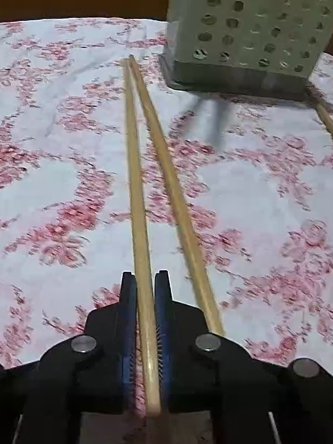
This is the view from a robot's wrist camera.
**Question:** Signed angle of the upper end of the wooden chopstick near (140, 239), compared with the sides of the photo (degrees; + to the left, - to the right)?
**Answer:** 5

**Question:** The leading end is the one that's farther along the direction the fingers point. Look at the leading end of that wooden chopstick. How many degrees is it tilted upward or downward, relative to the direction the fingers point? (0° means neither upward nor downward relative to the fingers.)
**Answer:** 34 degrees up

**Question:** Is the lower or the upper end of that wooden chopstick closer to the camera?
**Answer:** lower

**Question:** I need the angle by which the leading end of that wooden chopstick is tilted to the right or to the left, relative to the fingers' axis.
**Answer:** 5 degrees left

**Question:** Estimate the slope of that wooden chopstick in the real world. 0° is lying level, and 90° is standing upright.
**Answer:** 3 degrees

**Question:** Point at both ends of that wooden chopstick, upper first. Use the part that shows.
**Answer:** (126, 61) and (155, 415)

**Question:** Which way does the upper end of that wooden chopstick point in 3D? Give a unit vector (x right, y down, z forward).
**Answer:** x=-0.12, y=-0.79, z=0.60

